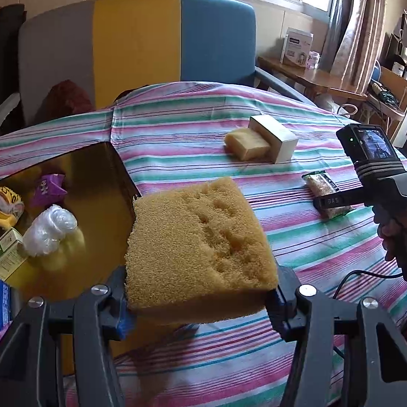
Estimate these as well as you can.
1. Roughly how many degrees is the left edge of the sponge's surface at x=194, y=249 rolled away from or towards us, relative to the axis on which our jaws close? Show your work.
Normal (right, down, forward): x=-0.10, y=-0.65, z=-0.75
Line between the fingertips: x=1.00, y=0.01, z=0.02
Result: 7° away from us
